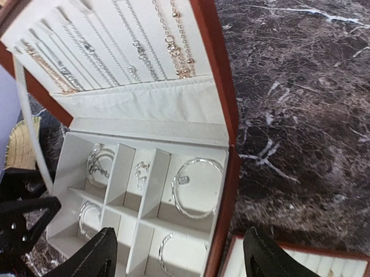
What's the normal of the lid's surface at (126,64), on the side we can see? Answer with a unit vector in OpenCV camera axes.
(-0.27, 0.84, -0.47)
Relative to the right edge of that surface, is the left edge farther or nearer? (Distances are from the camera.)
Farther.
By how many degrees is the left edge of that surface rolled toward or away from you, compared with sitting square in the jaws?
Away by 17 degrees.
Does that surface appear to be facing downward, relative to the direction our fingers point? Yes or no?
Yes.
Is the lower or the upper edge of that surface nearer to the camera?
Upper.
